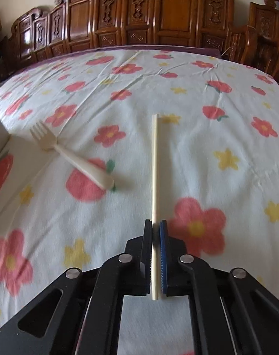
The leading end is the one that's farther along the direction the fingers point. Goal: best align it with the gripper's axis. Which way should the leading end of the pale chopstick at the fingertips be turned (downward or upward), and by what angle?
turn it downward by 44 degrees
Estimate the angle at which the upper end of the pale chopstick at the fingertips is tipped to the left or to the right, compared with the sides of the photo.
0 degrees
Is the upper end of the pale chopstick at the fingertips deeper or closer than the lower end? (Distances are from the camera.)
deeper
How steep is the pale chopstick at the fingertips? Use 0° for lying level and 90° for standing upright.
1 degree
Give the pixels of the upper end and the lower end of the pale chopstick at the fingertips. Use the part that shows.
(x=154, y=114) and (x=156, y=300)
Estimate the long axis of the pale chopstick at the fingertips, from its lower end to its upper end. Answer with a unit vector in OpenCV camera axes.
[0.04, -0.83, 0.55]
